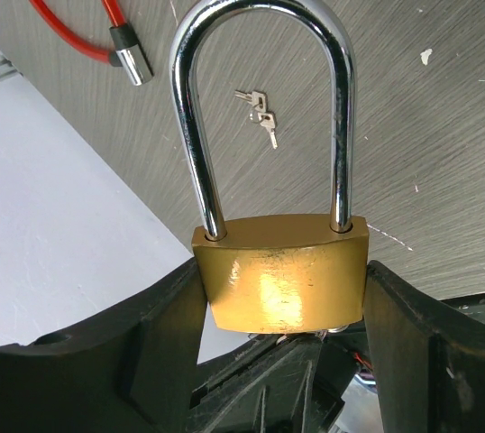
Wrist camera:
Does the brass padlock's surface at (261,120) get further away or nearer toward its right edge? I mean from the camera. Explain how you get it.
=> Normal (right, down, forward): [-0.65, 0.60, -0.47]
Result: nearer
